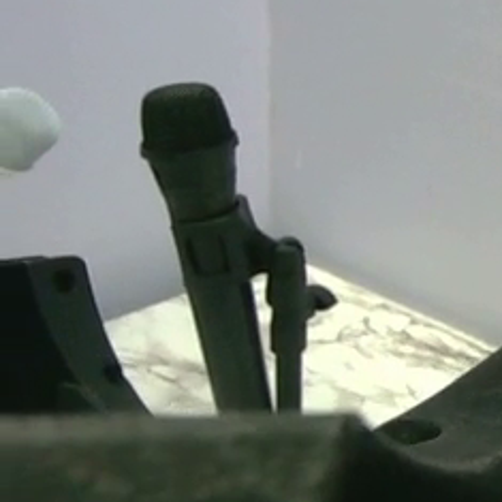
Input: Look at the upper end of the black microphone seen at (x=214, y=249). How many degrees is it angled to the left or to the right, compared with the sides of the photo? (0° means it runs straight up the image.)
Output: 11 degrees left
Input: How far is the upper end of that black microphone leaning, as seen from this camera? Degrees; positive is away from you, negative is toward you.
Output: -25
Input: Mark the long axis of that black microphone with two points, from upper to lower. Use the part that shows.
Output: (x=182, y=83) and (x=247, y=415)
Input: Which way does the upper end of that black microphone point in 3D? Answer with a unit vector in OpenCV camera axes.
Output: (-0.16, -0.89, -0.42)
